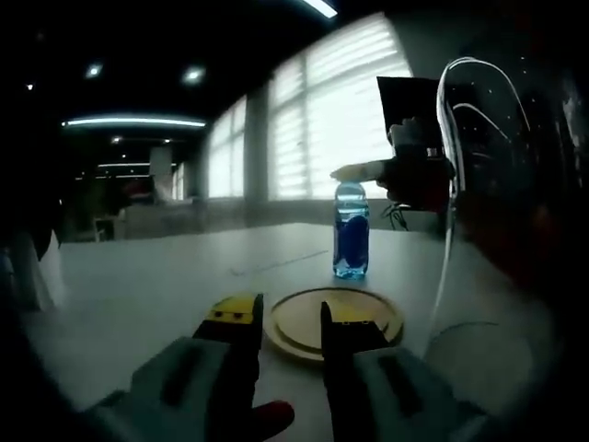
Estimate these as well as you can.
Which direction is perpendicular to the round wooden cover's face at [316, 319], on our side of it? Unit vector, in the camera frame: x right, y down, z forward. (-0.02, -0.99, -0.10)
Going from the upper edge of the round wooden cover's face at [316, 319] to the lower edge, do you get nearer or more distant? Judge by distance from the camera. Nearer.
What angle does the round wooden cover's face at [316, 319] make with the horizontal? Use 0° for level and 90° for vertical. 0 degrees.
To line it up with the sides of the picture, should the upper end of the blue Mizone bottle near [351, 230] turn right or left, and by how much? 0 degrees.
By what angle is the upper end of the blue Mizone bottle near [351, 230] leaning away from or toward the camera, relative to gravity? 7 degrees away.
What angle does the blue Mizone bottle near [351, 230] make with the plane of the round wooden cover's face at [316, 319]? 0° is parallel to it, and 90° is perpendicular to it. 83 degrees.
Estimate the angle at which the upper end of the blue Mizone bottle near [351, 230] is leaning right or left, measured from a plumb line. 0 degrees.
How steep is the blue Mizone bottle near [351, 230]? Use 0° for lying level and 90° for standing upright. 83 degrees.
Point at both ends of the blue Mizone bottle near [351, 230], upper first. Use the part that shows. [350, 181] and [349, 278]
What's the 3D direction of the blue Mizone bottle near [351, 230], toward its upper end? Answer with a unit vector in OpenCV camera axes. (0.00, -1.00, 0.01)
